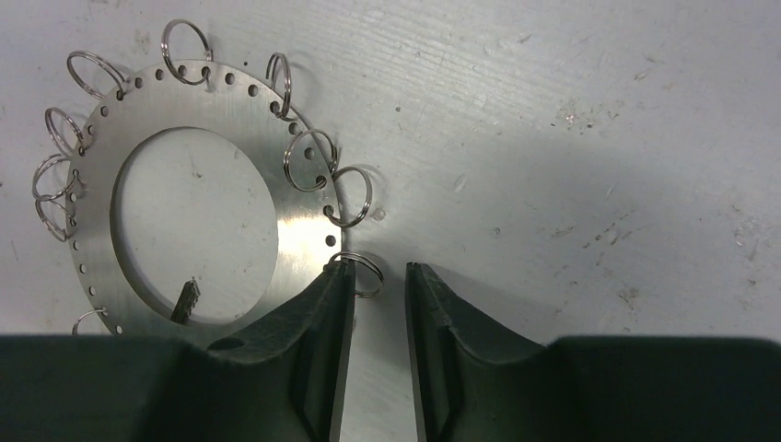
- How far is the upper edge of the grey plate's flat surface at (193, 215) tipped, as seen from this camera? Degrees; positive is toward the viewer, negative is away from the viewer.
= 12
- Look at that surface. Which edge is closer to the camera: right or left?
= right
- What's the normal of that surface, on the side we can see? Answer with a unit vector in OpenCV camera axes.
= (-0.26, 0.17, -0.95)
